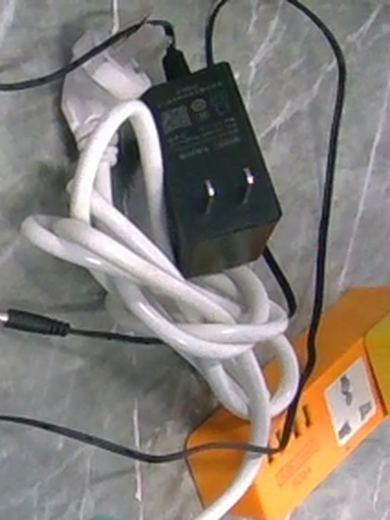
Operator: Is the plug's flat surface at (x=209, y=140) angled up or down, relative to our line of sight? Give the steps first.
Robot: Normal (right, down, forward): x=0.08, y=-0.37, z=-0.92
Result: Up.
